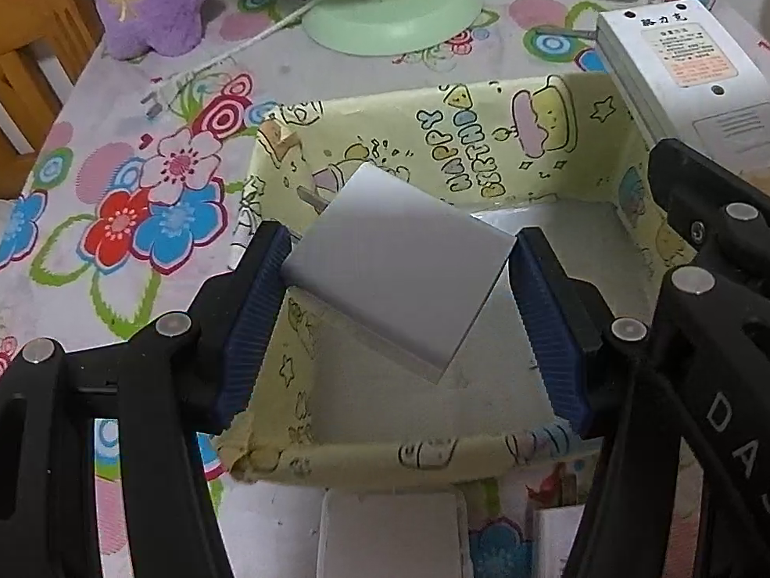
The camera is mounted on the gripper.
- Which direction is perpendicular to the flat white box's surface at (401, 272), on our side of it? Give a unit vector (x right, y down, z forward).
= (-0.01, -0.33, -0.95)
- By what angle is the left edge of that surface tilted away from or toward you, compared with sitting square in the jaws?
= away from me by 1°
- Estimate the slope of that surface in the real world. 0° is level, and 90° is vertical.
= 10°
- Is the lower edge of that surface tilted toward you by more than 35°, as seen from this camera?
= no
